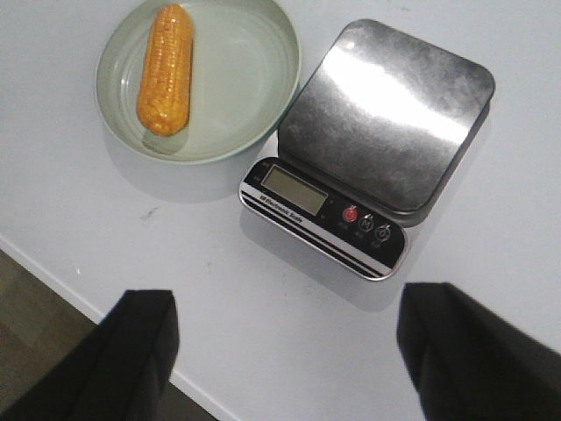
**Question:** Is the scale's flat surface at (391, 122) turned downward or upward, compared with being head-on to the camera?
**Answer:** up

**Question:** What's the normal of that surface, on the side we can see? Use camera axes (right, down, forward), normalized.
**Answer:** x=-0.13, y=-0.28, z=-0.95

